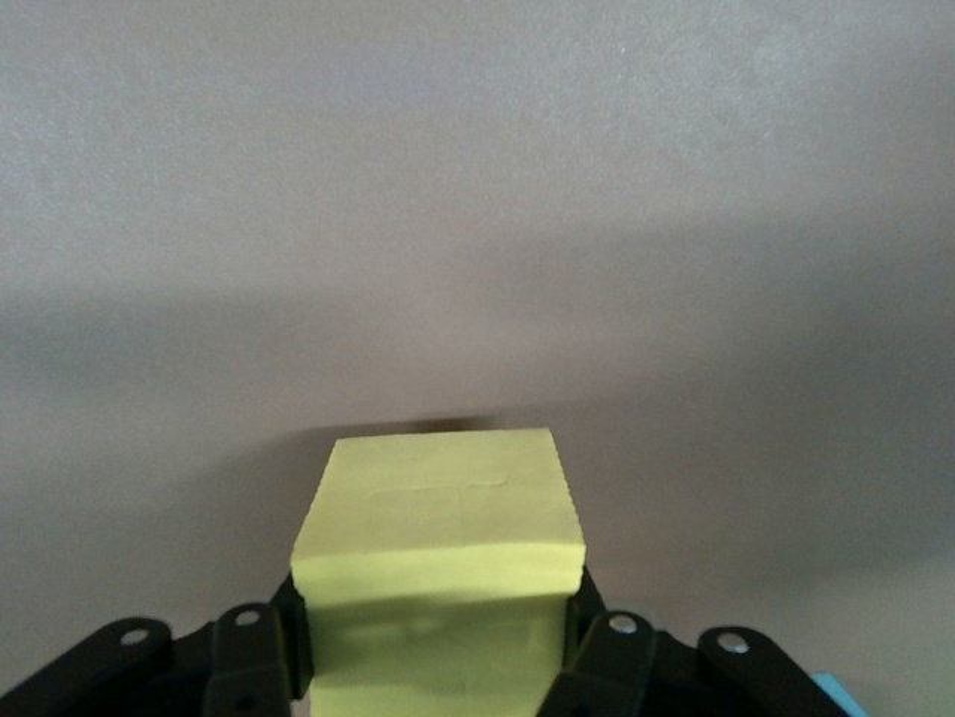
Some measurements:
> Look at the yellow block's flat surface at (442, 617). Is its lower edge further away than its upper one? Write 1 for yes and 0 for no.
1
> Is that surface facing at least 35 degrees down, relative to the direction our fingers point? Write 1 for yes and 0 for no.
0
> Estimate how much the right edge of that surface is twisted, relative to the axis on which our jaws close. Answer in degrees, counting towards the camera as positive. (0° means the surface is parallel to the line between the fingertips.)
-4
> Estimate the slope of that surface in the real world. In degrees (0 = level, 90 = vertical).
4 degrees
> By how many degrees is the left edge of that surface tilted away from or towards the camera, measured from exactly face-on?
towards the camera by 1 degree
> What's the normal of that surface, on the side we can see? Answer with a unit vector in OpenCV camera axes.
[0.06, 0.32, -0.95]
